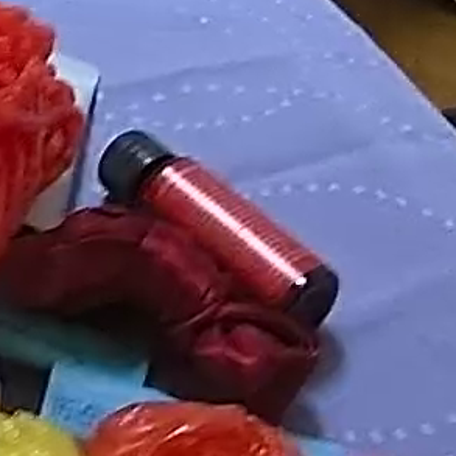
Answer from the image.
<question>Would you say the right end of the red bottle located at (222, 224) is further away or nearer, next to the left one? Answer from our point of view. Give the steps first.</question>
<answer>Ends: right (330, 310); left (110, 141)
Axis, left to right (right, down, forward): x=0.71, y=0.53, z=-0.46
Result: Nearer.</answer>
